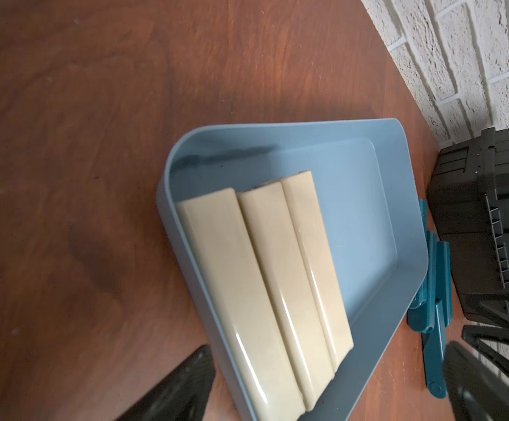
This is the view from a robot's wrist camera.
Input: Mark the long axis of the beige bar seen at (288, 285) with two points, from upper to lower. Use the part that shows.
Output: (257, 187) and (325, 401)
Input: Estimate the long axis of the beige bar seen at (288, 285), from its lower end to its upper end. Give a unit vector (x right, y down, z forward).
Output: (-0.31, -0.94, -0.12)
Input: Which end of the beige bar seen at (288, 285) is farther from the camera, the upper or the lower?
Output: Lower
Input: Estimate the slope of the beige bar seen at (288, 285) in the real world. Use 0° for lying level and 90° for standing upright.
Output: 2 deg
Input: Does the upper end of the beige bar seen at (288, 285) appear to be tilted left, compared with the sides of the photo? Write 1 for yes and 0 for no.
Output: 1
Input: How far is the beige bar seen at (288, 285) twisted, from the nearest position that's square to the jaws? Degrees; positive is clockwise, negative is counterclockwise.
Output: -15
